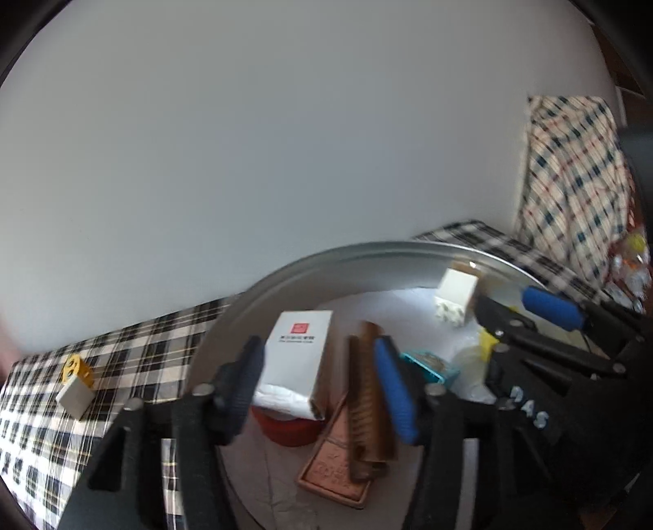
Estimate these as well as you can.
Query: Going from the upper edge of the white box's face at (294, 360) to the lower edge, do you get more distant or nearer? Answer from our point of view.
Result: nearer
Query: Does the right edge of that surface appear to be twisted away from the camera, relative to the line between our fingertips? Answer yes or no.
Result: no
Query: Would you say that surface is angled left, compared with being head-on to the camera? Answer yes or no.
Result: yes
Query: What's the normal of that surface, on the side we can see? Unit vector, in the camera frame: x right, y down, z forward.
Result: (-0.14, -0.86, -0.48)
